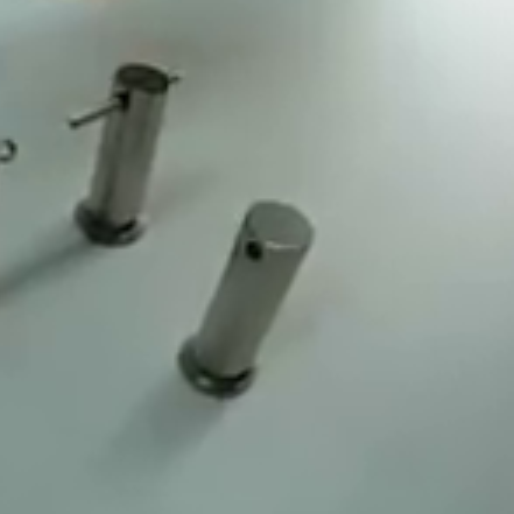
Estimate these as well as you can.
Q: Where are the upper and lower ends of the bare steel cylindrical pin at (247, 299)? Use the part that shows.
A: (288, 205) and (204, 391)
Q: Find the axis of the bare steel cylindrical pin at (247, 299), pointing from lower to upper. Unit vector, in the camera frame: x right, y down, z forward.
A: (0.29, -0.70, -0.66)
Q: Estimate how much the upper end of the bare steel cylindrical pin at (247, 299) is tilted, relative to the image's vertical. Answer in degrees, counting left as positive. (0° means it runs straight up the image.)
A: -24
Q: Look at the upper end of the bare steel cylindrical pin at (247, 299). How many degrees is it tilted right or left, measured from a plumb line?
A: 0 degrees
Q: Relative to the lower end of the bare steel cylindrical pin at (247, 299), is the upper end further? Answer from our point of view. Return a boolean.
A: False
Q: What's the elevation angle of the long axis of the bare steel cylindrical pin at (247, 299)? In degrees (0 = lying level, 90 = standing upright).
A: 89 degrees
